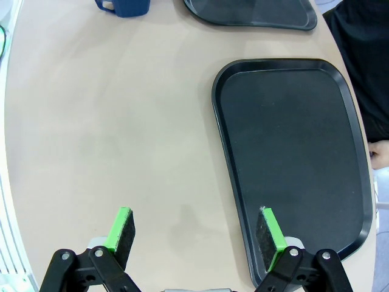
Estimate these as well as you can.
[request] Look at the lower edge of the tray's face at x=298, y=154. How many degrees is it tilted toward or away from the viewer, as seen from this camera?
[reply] toward the viewer by 7 degrees
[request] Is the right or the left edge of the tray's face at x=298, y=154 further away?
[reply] the right edge
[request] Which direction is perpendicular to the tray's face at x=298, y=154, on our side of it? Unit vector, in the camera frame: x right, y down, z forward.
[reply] [0.16, -0.13, -0.98]
